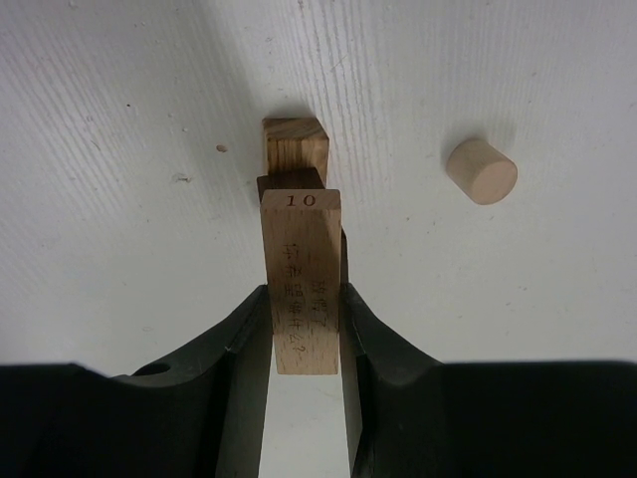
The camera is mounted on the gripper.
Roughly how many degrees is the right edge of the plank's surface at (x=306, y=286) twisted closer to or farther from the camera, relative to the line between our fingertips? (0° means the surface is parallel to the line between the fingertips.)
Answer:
1 degree closer.
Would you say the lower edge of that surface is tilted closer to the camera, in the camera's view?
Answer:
No.
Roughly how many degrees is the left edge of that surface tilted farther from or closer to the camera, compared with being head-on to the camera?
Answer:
4 degrees farther.
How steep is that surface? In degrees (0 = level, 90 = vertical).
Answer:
15 degrees.
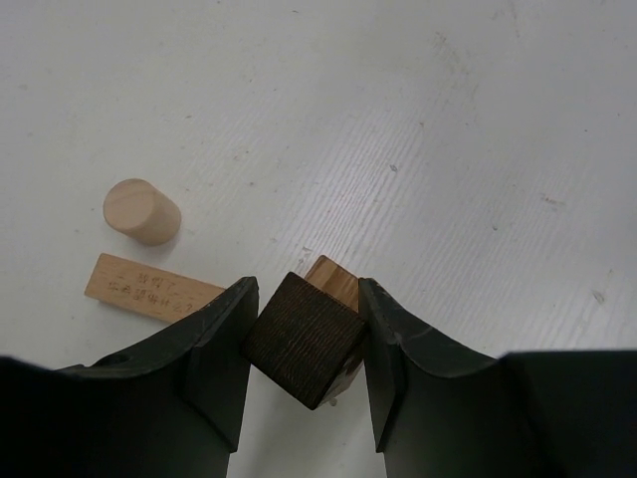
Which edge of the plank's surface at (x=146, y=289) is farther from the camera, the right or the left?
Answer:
Left.
